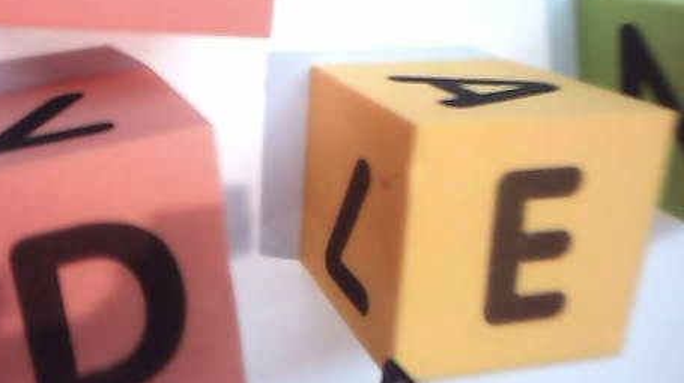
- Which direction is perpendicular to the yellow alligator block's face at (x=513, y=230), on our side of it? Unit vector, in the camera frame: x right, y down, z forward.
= x=0.36, y=0.37, z=-0.85
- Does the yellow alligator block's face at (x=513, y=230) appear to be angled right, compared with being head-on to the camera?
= yes
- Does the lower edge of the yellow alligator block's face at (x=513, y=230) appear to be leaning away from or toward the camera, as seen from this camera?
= away
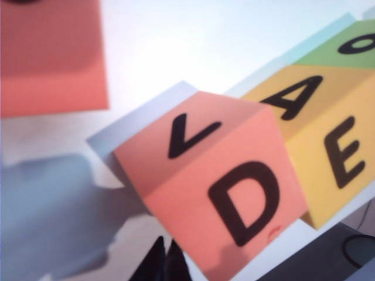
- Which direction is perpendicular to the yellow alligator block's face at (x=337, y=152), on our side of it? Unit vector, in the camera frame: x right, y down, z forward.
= x=0.39, y=0.25, z=-0.89
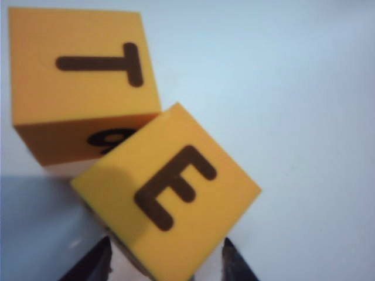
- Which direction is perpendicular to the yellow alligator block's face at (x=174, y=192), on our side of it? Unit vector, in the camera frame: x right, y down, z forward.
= x=0.29, y=-0.34, z=-0.90
